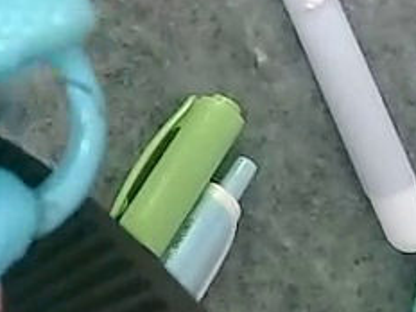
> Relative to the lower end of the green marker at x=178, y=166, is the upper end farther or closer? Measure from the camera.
farther
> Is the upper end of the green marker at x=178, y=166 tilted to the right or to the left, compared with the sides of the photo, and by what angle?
32° right
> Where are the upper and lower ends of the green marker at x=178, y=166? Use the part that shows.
x=222, y=95 and x=133, y=237
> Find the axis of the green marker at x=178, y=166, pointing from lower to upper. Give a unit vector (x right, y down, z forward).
x=0.51, y=-0.82, z=0.27
